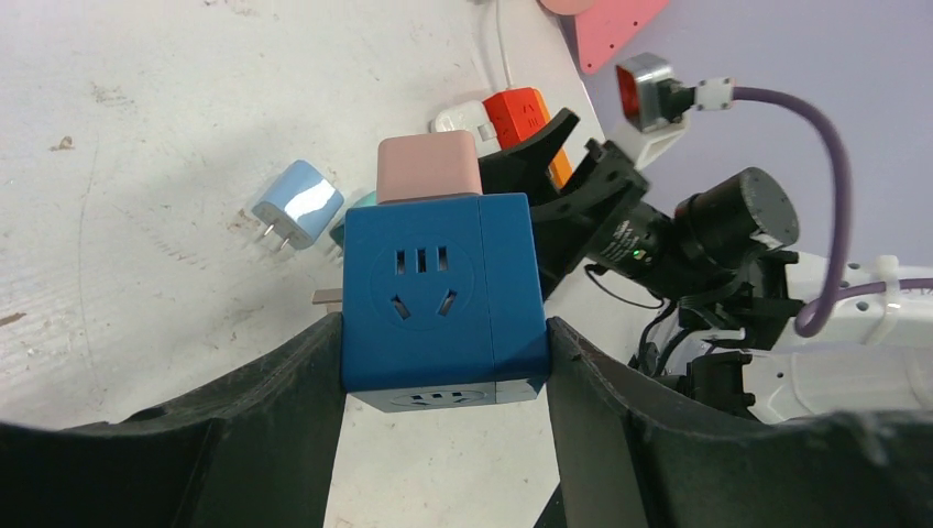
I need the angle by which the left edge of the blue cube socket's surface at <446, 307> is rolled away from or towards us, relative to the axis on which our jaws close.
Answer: Away from us by 3 deg
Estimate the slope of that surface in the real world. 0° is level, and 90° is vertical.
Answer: 49 deg
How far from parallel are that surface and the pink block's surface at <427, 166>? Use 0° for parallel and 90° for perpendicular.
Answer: 5 deg
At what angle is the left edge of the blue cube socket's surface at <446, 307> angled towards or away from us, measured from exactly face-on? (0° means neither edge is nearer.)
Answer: Away from us by 6 deg
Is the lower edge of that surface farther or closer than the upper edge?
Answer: Closer
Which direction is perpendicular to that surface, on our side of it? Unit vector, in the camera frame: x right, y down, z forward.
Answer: (-0.05, -0.40, -0.91)
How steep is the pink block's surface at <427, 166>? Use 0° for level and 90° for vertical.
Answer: 51 deg
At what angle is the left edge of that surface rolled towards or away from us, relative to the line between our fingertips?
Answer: Away from us by 5 deg
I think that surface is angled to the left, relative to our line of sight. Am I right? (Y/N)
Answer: Y
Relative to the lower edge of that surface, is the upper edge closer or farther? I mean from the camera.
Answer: Farther
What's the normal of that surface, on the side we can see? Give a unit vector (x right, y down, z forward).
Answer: (-0.08, -0.47, -0.88)
